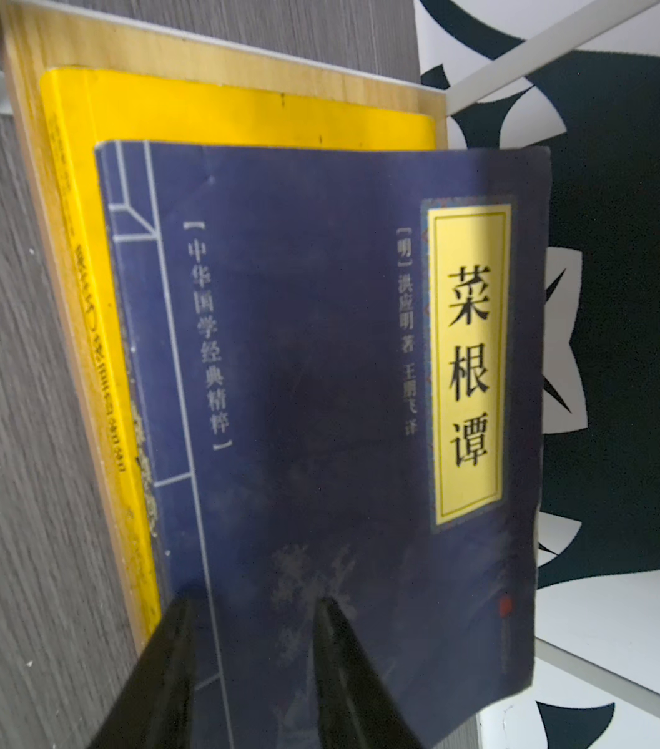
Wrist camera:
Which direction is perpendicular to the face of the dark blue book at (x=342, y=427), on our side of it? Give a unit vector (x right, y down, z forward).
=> [0.57, 0.11, -0.81]
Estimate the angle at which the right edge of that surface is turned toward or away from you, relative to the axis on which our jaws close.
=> Away by 25 degrees.
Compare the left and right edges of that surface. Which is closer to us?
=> Left.
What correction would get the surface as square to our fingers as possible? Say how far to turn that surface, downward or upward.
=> Turn it down by 19 degrees.
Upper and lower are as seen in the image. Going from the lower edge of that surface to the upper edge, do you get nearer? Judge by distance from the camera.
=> Yes.
